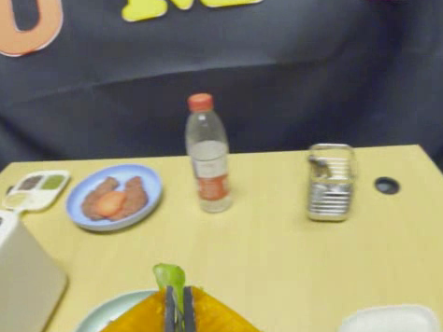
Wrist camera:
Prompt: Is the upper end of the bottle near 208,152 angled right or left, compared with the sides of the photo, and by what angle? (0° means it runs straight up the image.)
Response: left by 8°

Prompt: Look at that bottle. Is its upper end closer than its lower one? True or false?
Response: true

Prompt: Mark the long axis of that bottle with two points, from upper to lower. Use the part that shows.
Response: 199,93 and 216,212

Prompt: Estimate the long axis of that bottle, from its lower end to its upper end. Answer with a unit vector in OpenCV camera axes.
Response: x=-0.09, y=-0.88, z=-0.47

